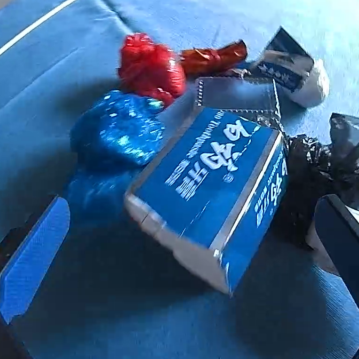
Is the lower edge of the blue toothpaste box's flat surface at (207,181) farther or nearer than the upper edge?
Nearer
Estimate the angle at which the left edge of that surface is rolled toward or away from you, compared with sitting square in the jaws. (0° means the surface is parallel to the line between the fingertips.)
3 degrees away
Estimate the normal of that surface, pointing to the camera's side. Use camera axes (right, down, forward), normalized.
(-0.07, -0.49, -0.87)
